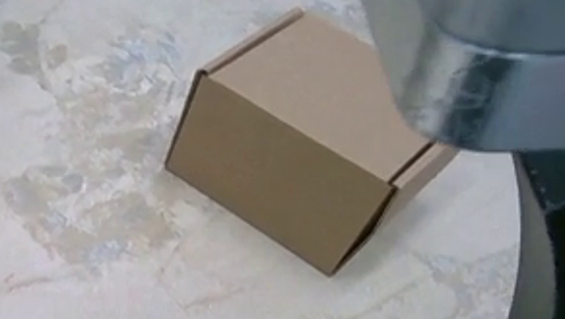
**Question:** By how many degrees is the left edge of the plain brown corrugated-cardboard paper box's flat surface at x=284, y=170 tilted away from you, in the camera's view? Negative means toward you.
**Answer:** 29

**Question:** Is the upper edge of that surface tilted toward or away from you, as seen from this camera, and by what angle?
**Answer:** 25 deg toward

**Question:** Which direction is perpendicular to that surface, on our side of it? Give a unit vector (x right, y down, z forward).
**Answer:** [-0.45, 0.37, -0.81]

